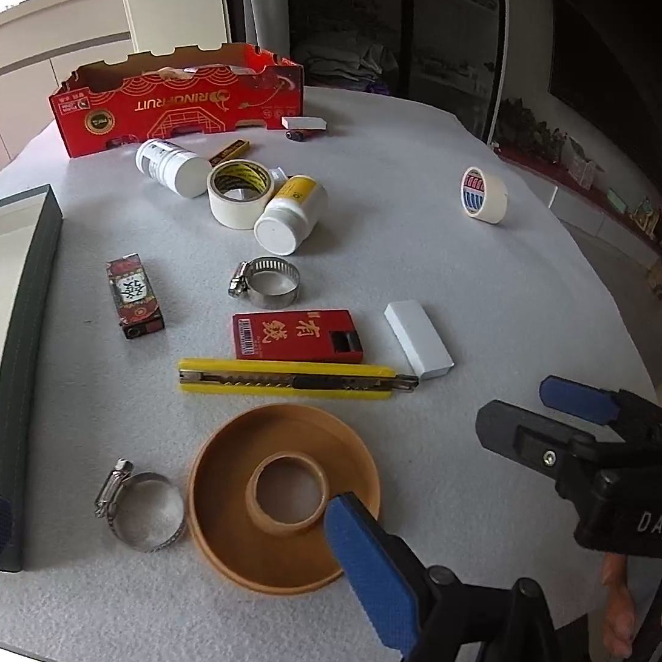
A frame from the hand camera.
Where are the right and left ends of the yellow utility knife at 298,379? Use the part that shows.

418,385 and 177,375

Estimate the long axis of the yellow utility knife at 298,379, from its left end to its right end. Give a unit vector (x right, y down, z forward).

x=0.97, y=0.05, z=0.25

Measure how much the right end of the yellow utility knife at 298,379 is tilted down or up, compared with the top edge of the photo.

Down by 3 degrees

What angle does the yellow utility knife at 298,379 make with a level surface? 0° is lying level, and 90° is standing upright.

0 degrees

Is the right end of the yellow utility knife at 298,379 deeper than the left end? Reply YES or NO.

YES

